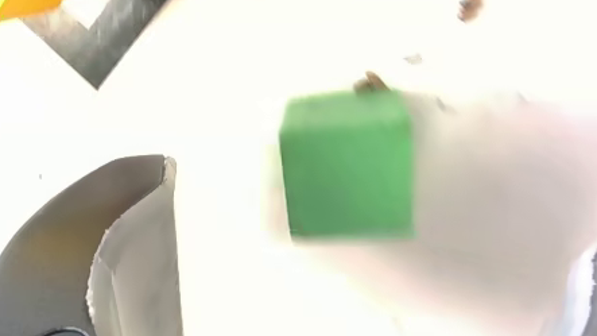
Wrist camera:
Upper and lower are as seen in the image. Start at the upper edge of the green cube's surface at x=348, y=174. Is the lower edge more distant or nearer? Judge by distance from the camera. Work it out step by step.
Normal (right, down, forward): x=-0.05, y=0.36, z=-0.93
Result: more distant
